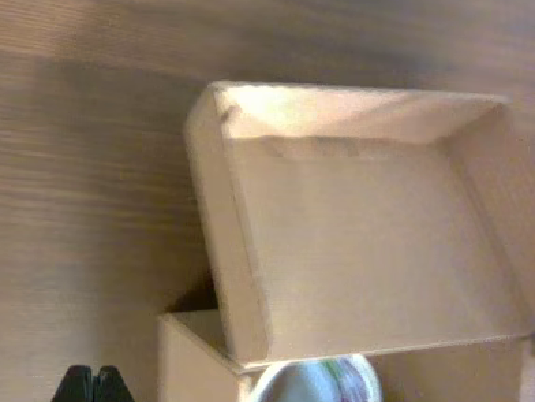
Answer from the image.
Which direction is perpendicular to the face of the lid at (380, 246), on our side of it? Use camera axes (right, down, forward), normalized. x=0.47, y=-0.44, z=-0.77
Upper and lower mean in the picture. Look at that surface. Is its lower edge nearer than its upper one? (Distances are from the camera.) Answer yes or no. yes
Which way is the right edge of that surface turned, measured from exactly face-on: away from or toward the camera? away from the camera
